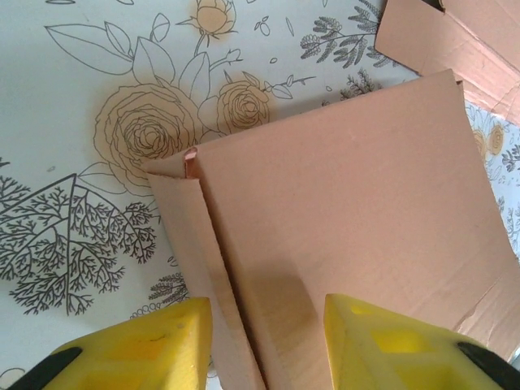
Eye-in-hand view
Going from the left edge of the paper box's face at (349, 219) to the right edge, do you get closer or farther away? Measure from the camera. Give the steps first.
Normal (right, down, forward): [0.50, -0.11, -0.86]
Result: Farther away.

